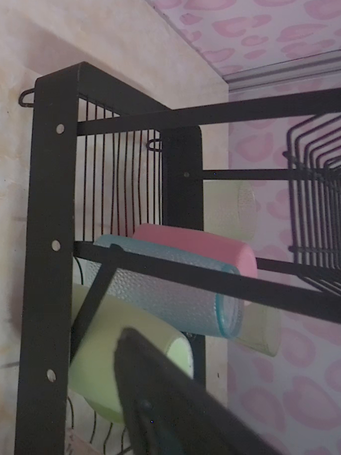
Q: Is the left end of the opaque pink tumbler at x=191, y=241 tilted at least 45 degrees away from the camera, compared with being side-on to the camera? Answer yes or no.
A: No
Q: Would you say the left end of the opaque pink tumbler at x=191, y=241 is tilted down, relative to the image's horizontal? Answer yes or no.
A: No
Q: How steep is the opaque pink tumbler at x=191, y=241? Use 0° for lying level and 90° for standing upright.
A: 82 degrees
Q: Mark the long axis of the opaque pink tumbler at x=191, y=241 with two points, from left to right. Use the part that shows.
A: x=134, y=227 and x=261, y=258
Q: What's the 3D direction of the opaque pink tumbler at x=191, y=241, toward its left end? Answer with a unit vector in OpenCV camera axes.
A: [-0.89, -0.16, 0.42]
